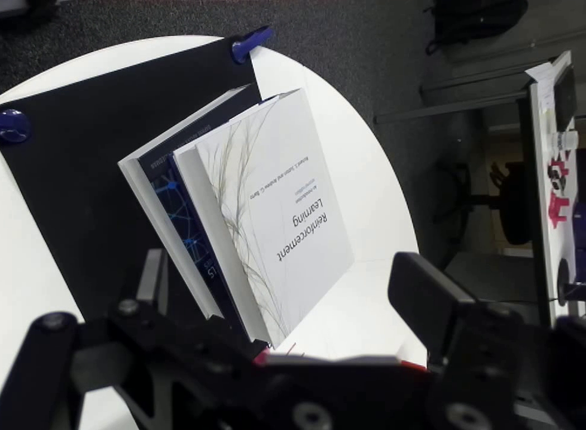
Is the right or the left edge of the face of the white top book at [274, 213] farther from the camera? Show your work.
Normal (right, down, forward): x=0.79, y=-0.01, z=-0.61
Result: right
